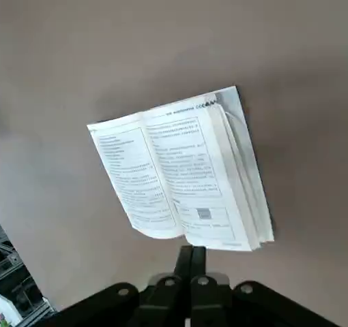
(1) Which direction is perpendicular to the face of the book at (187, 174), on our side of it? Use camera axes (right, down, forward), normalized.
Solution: (-0.60, 0.37, -0.71)
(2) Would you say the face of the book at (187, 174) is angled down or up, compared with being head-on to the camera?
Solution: down
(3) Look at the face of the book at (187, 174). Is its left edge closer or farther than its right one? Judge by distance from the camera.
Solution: farther
